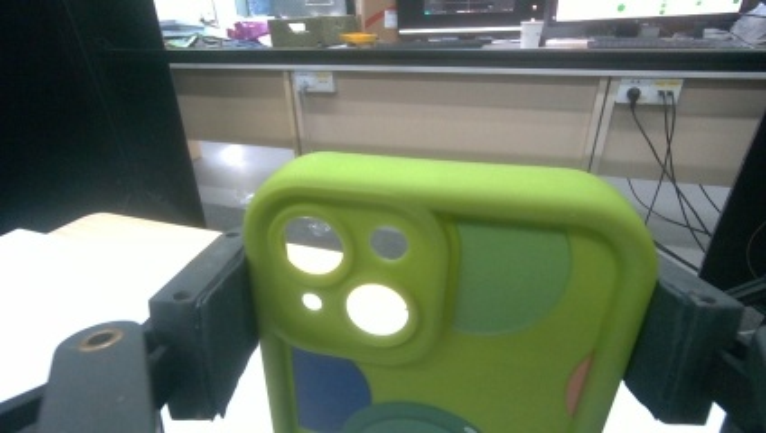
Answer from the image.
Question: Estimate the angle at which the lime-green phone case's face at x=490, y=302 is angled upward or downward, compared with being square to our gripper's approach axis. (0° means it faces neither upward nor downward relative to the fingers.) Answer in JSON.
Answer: {"direction": "down", "degrees": 1}

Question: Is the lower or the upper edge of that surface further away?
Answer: Lower.

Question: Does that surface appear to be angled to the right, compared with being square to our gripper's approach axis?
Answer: No.

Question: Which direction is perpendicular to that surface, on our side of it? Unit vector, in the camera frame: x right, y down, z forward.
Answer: x=-0.16, y=0.31, z=-0.94

